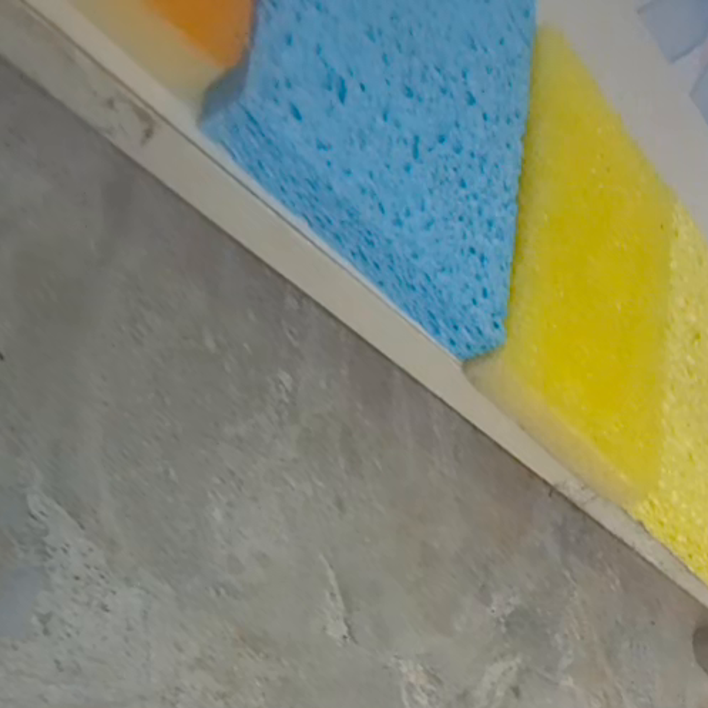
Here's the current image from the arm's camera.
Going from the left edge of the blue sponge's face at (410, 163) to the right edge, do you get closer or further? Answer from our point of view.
further
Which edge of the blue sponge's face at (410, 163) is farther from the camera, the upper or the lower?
upper
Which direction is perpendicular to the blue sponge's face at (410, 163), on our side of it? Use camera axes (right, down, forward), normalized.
[0.64, -0.34, -0.69]
